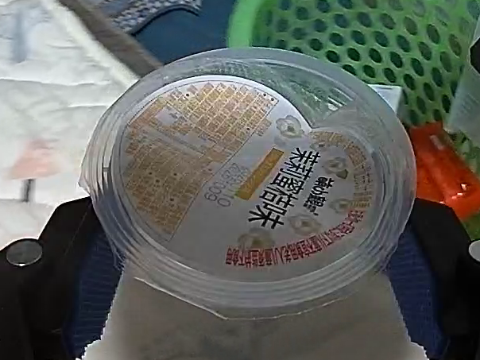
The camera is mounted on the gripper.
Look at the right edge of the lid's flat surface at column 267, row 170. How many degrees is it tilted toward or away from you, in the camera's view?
Away by 7°.
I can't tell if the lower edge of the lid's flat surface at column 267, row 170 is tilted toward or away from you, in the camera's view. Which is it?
Toward.
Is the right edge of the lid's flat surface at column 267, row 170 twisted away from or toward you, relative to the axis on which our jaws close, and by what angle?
Away by 3°.
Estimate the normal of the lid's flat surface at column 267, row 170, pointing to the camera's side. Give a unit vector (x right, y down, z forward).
x=0.06, y=-0.56, z=-0.83
